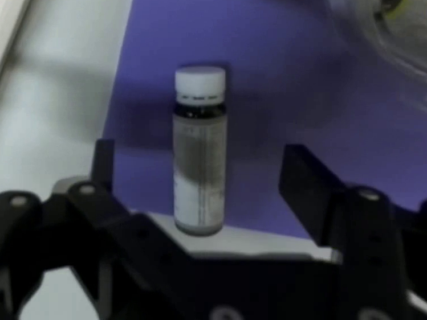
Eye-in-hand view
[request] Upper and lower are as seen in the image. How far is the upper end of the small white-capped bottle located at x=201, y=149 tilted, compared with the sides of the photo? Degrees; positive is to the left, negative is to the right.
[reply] -2
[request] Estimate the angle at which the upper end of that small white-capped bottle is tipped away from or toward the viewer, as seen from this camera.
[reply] Toward by 19°.
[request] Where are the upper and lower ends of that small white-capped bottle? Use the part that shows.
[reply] x=203, y=66 and x=198, y=235
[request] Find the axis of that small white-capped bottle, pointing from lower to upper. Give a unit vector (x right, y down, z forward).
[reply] (0.04, -0.94, -0.34)
